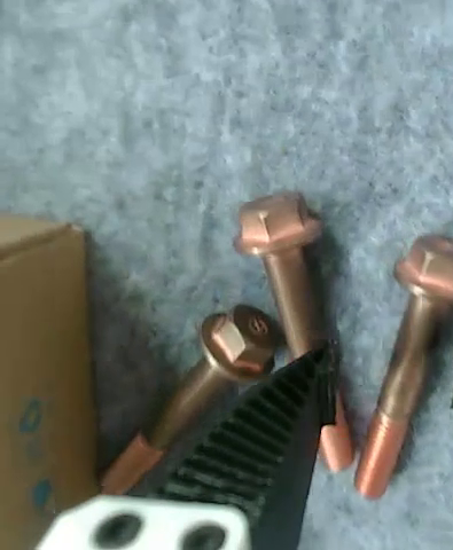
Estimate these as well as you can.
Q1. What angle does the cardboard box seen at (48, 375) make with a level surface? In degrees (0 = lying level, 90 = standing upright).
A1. 6 deg.

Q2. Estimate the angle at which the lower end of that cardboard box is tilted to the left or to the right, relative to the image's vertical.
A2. Right by 2 deg.

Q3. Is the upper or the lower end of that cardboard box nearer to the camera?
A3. Upper.

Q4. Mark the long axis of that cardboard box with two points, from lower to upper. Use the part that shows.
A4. (55, 544) and (45, 217)

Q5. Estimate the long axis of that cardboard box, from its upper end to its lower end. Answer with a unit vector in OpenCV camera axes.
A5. (-0.05, 0.97, 0.24)

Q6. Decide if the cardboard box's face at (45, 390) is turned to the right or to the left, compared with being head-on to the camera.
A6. Right.

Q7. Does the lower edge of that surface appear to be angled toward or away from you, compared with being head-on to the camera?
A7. Away.

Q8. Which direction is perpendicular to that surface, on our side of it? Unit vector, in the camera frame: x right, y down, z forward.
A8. (0.95, 0.12, -0.30)

